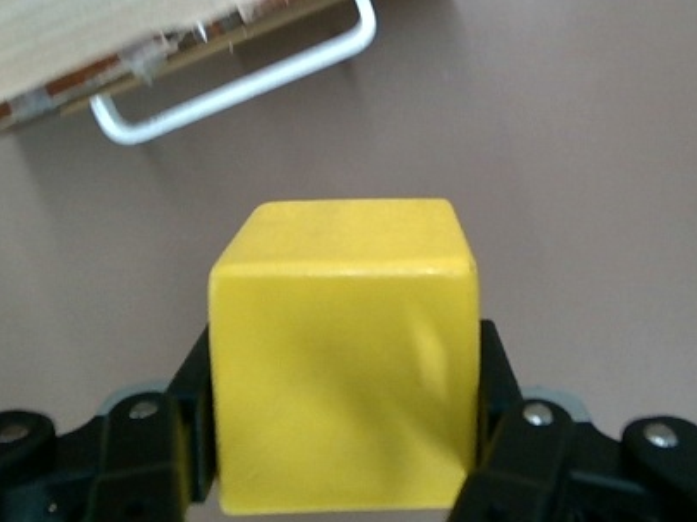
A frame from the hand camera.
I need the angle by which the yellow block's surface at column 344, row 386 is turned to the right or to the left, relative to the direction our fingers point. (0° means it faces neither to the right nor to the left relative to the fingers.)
to the right by 1°
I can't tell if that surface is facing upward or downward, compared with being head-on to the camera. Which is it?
downward
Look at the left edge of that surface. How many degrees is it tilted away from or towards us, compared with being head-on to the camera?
away from us by 3°
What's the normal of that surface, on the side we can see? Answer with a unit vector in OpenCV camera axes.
x=-0.05, y=0.31, z=-0.95
